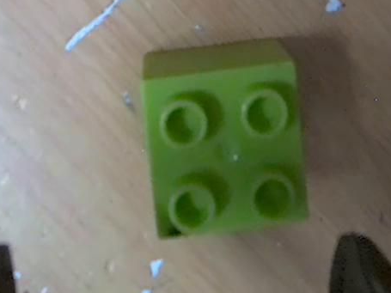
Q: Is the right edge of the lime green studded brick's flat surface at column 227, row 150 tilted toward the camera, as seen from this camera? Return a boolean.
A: false
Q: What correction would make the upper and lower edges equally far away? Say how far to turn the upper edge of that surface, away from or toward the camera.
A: turn it 19 deg away from the camera
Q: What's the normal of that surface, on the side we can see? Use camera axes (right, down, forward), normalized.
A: (0.10, 0.32, -0.94)
